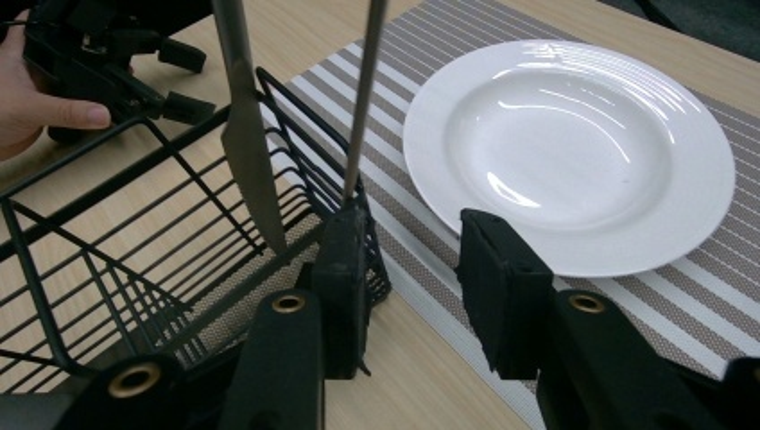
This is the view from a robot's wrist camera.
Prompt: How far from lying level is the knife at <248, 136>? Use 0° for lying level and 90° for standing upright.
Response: 70°

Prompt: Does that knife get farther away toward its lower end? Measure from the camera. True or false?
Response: true

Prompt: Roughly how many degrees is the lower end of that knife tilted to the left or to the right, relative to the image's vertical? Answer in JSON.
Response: {"direction": "right", "degrees": 10}

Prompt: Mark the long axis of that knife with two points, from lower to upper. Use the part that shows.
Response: <269, 254> and <223, 0>

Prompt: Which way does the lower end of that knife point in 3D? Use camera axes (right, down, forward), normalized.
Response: (-0.05, 0.77, 0.63)

